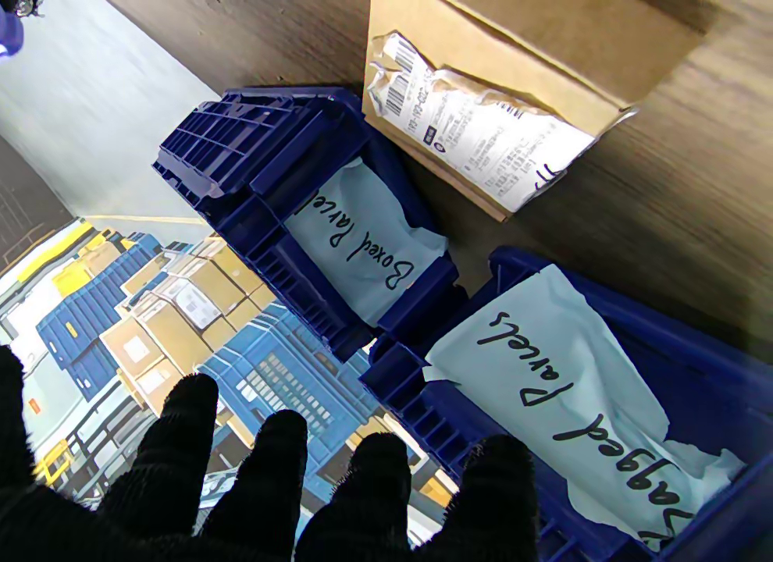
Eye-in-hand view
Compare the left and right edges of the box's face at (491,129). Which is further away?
Left
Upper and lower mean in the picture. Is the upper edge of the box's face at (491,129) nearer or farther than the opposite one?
Nearer
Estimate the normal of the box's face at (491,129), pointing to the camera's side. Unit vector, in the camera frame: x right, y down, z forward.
x=-0.68, y=0.70, z=-0.23
